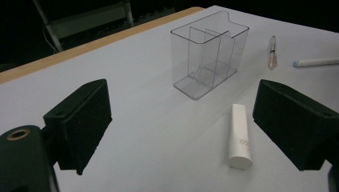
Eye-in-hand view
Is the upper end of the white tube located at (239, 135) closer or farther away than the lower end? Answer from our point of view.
farther away

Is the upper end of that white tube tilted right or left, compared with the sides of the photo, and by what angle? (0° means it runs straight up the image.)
left by 1 degree

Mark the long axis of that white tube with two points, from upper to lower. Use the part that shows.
(238, 104) and (239, 168)

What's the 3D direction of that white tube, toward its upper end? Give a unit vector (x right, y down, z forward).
x=0.28, y=-0.64, z=0.72

